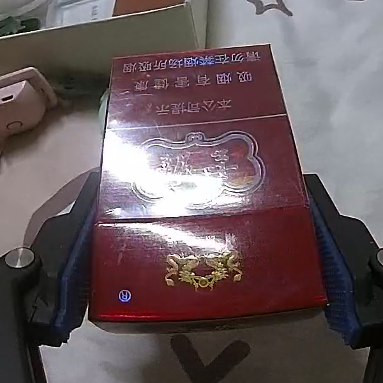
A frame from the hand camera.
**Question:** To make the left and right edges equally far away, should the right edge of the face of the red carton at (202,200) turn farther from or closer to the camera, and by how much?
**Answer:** Turn it farther from the camera by 3°

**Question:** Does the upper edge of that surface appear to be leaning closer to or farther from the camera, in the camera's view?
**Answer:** Farther

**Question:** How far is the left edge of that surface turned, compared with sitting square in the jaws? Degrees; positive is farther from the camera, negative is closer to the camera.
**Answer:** 3

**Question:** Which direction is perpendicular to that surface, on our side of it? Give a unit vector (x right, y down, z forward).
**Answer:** [-0.08, -0.47, -0.88]

